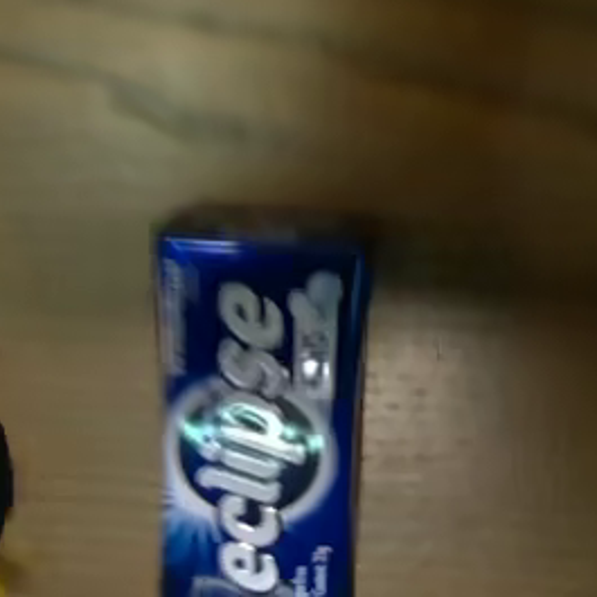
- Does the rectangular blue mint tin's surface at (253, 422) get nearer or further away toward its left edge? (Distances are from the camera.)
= further away
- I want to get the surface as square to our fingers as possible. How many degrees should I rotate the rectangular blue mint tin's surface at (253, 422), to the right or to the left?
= turn it 1 deg right
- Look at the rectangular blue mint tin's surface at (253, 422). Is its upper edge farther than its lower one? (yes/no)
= no
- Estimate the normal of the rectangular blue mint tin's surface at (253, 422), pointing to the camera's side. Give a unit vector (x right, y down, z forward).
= [-0.11, 0.33, -0.94]
